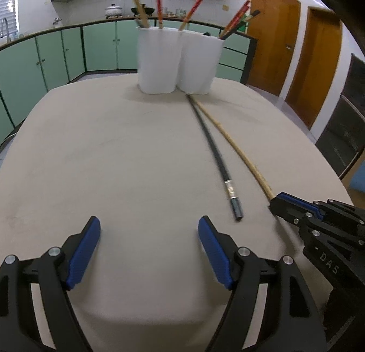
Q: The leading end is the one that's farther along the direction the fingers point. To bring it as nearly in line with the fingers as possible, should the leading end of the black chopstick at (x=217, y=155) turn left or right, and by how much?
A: turn it 3° right
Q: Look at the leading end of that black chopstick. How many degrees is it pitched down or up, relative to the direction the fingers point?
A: 36° up
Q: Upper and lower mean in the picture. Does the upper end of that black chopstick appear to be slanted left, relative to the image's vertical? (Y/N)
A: Y
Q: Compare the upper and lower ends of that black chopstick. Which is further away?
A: upper
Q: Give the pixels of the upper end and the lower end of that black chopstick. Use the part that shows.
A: (x=186, y=94) and (x=240, y=220)
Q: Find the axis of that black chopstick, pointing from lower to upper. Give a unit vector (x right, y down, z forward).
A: (-0.16, -0.78, 0.61)
